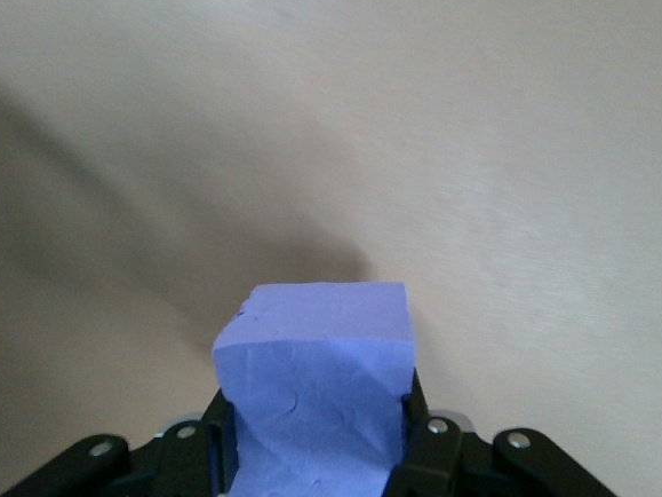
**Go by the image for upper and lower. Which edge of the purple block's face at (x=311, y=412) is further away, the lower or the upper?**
Lower.

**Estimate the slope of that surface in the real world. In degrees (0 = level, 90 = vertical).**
5°.

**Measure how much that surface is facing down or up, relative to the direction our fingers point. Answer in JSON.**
{"direction": "down", "degrees": 3}

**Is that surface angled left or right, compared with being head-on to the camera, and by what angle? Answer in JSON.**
{"direction": "left", "degrees": 9}

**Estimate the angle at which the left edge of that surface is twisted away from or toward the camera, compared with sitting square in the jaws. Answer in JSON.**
{"direction": "away", "degrees": 4}

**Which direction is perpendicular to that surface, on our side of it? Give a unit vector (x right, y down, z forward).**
(-0.10, 0.23, -0.97)

